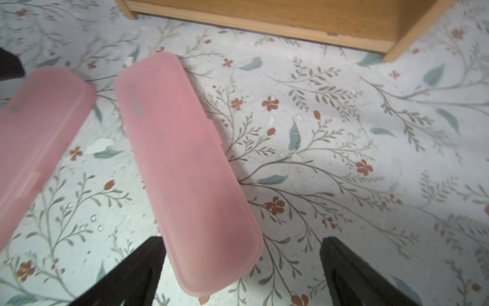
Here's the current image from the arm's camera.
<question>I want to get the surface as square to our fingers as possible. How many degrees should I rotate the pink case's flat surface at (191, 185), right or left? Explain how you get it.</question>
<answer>Normal (right, down, forward): x=-0.06, y=-0.25, z=-0.97
Fingers: x=0.00, y=-0.45, z=0.89
Result: Turn it 5° right.</answer>
